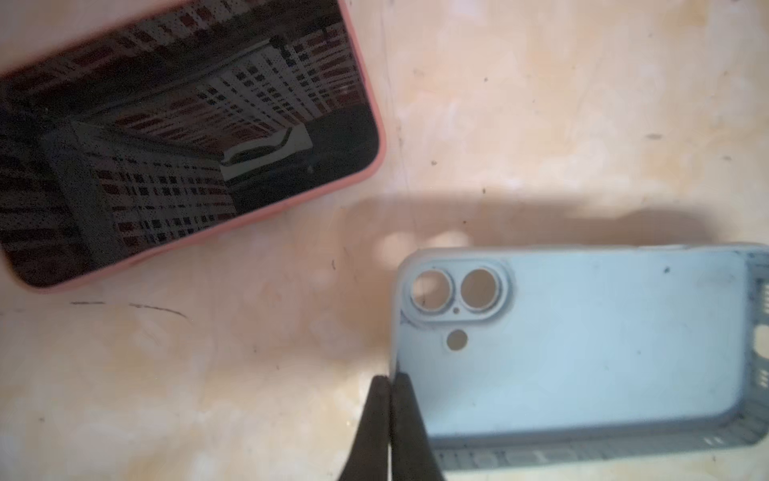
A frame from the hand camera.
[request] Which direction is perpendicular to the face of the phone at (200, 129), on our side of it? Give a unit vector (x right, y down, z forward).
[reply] [0.00, 0.11, -0.99]
